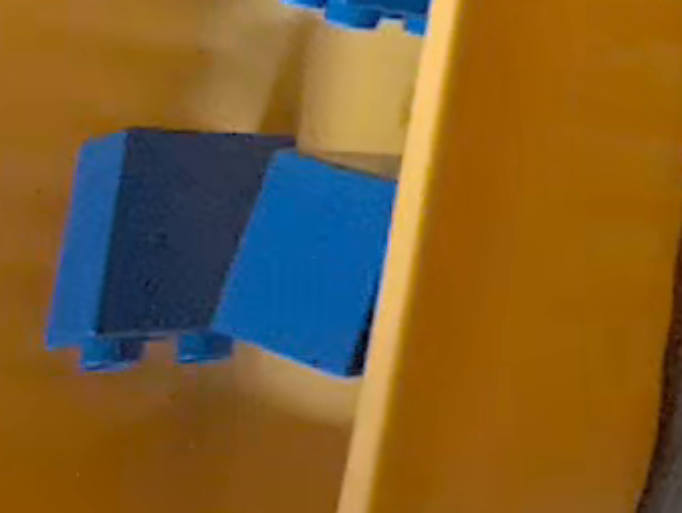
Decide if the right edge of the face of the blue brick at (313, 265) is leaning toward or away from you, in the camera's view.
toward
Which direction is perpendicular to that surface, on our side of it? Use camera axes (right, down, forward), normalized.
(-0.82, -0.07, -0.57)
